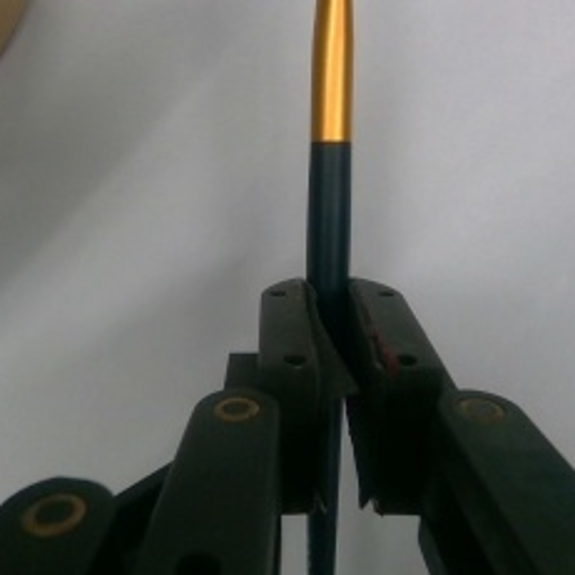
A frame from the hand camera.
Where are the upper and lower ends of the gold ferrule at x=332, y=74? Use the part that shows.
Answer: x=336, y=1 and x=329, y=140
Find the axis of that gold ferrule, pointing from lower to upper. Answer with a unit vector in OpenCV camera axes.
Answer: x=0.04, y=-0.98, z=-0.19
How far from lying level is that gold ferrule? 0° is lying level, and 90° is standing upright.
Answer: 4°
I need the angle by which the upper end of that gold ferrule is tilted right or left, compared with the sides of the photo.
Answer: 3° right
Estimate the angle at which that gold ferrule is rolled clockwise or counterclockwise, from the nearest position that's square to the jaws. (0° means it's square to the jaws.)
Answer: 2° clockwise
